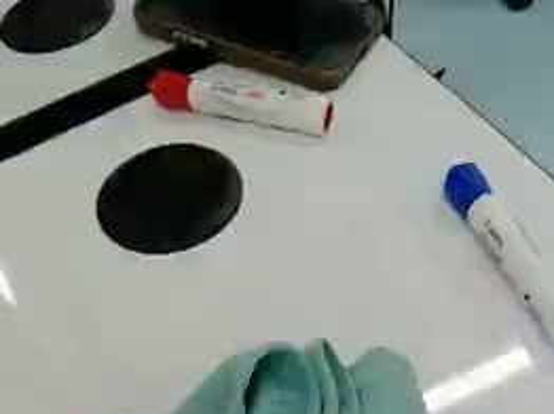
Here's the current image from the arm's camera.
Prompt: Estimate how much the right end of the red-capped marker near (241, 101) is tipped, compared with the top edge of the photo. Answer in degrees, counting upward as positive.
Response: -10

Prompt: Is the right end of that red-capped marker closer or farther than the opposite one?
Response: Closer

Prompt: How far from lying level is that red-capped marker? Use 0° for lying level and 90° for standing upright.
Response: 0°

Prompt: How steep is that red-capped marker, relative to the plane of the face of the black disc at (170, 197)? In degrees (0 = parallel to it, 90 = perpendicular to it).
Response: 0°

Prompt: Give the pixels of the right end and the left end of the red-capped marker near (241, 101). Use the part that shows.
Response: (332, 117) and (148, 85)

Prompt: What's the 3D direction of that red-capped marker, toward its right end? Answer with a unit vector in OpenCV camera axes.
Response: (0.94, 0.20, -0.29)

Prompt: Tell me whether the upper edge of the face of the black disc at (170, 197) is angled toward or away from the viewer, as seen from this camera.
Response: Away

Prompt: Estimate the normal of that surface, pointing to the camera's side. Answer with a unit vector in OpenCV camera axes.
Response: (-0.03, -0.78, -0.63)

